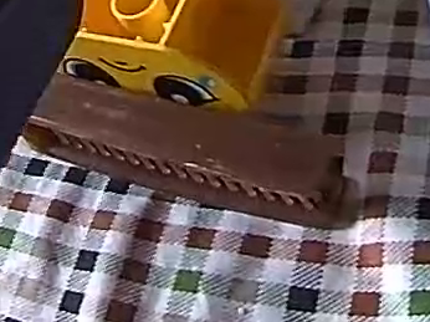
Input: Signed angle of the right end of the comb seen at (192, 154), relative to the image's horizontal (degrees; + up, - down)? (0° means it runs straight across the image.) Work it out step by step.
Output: Ends: right (358, 186); left (28, 107)
Result: -13
